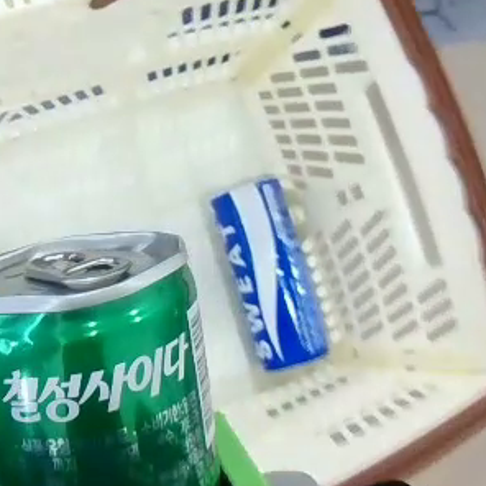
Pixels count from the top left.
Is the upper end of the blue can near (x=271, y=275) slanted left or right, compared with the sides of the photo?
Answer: left
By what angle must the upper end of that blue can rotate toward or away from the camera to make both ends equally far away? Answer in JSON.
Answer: {"turn": "away", "degrees": 4}
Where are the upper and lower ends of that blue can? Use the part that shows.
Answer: (x=245, y=184) and (x=295, y=366)
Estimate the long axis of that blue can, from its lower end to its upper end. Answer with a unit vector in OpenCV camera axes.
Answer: x=-0.28, y=-0.96, z=0.00
